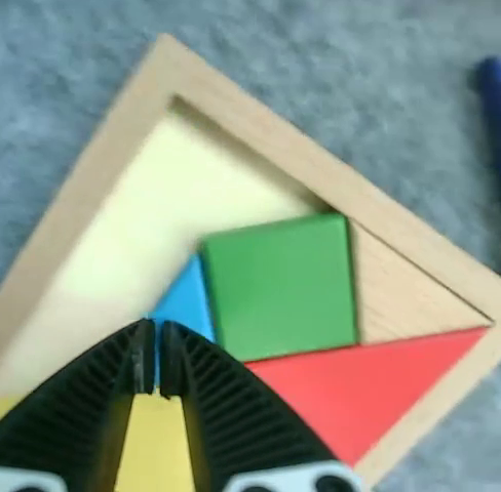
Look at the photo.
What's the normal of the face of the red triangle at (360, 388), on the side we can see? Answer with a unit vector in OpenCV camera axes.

(0.14, 0.29, -0.95)

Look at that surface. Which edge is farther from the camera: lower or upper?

Lower.

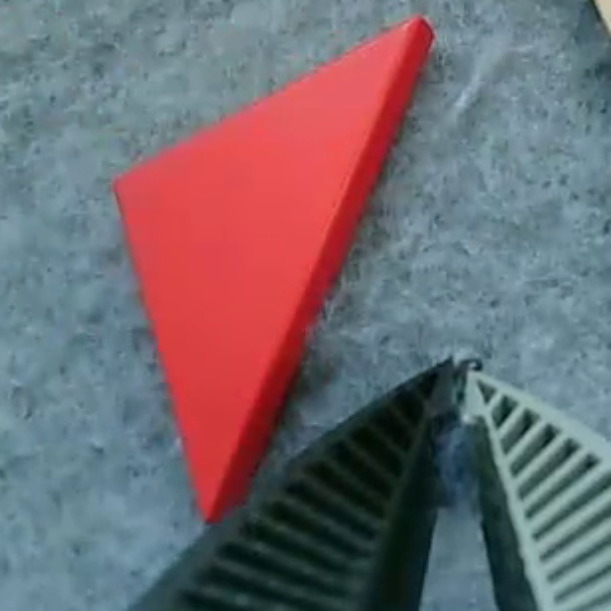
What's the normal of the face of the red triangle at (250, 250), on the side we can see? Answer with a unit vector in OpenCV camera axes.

(-0.47, -0.15, -0.87)

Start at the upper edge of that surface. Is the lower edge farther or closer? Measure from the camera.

Closer.

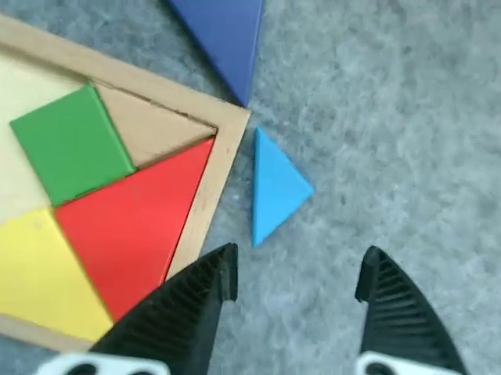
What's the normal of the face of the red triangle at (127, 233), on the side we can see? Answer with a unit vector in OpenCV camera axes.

(0.02, 0.17, -0.99)

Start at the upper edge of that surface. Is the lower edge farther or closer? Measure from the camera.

Farther.

